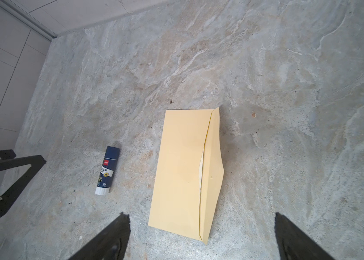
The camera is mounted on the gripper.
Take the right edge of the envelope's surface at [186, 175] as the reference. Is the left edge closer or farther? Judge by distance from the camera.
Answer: farther
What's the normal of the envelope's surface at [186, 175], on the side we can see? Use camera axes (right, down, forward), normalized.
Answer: (-0.43, -0.28, -0.86)
